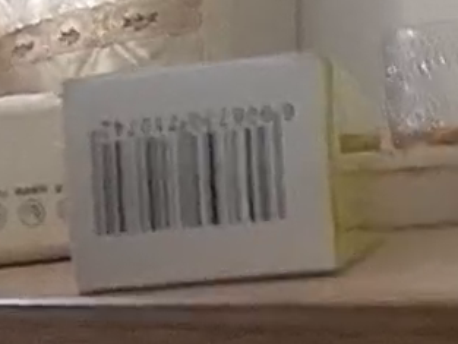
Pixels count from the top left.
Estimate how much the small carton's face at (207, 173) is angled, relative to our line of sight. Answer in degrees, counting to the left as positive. 12
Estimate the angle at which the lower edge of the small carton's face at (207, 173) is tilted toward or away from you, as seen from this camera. 1 degree toward
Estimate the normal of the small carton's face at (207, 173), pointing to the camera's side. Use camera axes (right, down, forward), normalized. (-0.19, -0.01, -0.98)
